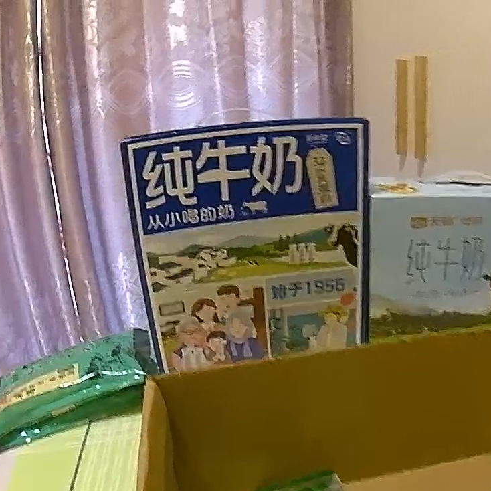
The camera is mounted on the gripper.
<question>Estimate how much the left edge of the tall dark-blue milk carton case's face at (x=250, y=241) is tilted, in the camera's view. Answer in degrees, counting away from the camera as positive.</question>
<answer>-8</answer>
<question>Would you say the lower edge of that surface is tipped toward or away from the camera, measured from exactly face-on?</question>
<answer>Away.</answer>
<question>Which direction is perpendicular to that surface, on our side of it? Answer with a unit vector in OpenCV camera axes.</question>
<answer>[0.12, 0.27, -0.96]</answer>
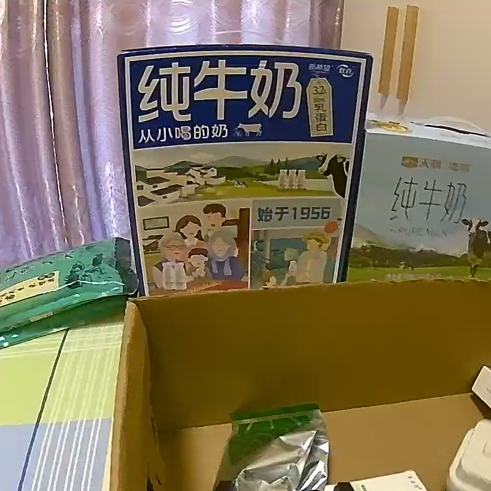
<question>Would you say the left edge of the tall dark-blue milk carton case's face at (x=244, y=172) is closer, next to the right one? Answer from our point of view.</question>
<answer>Yes.</answer>
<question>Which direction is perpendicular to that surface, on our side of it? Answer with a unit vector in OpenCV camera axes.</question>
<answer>[0.15, 0.45, -0.88]</answer>
